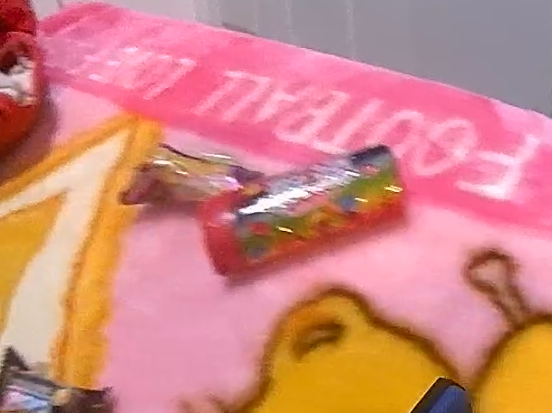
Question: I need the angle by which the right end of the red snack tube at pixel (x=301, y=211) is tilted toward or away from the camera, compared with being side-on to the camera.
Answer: Toward by 2°.

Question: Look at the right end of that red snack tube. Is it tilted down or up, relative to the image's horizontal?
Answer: Up.

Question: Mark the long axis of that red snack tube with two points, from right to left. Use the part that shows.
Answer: (x=400, y=179) and (x=205, y=245)

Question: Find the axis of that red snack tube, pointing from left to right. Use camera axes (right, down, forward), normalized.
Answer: (0.96, -0.28, -0.07)

